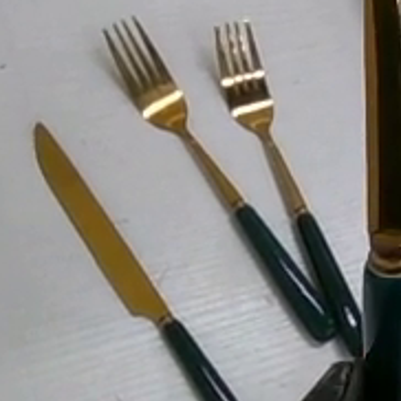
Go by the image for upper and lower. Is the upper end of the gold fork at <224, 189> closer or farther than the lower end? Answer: Farther.
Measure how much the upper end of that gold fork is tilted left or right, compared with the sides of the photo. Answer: 35° left.
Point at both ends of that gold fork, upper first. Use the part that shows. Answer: <109, 26> and <330, 339>
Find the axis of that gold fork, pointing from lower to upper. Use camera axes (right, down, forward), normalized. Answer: x=-0.55, y=-0.80, z=0.24
